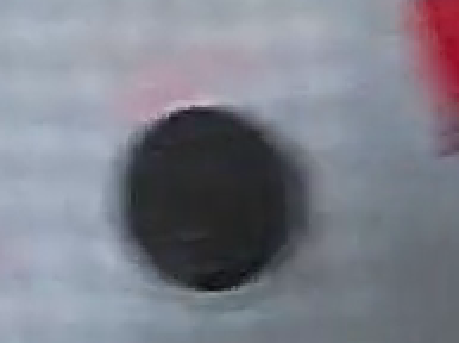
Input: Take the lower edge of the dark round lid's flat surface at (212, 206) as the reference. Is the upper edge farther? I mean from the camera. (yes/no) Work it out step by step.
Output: Normal (right, down, forward): (0.03, -0.18, -0.98)
Result: yes
